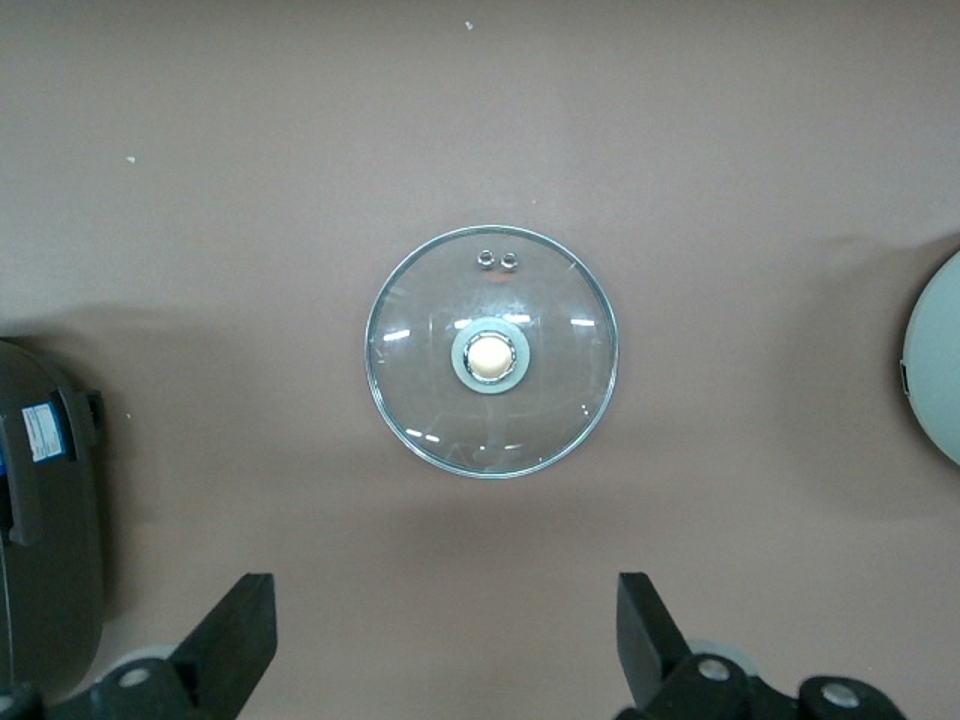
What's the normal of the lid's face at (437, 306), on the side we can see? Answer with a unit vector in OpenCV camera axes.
(-0.03, 0.08, -1.00)
